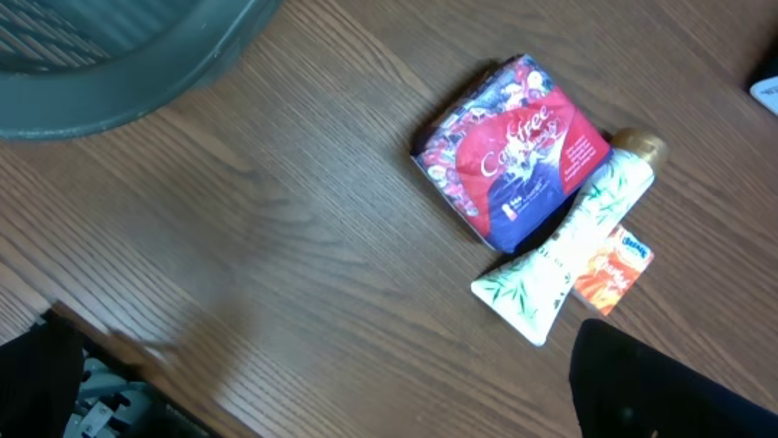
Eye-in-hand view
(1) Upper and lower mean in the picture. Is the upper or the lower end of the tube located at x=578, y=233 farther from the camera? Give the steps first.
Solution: Ends: lower x=506, y=321; upper x=657, y=137
Axis, upper to lower (right, down, forward): x=-0.65, y=0.76, z=-0.08
Result: Upper.
